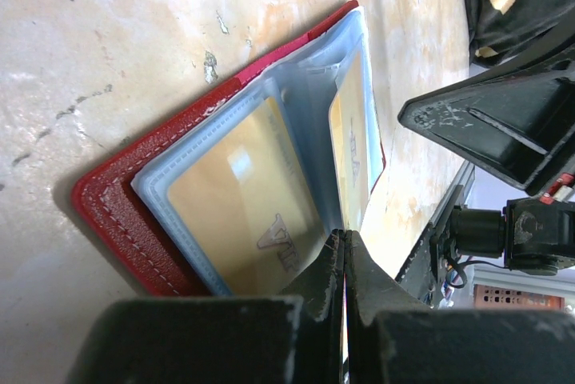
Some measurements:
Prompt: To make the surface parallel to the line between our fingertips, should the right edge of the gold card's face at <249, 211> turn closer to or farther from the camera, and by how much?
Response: turn it closer to the camera by 66 degrees

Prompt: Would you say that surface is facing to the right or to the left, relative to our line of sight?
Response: right

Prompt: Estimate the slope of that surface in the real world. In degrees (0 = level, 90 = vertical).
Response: 3 degrees

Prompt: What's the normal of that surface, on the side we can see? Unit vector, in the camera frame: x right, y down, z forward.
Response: [0.83, 0.01, -0.56]

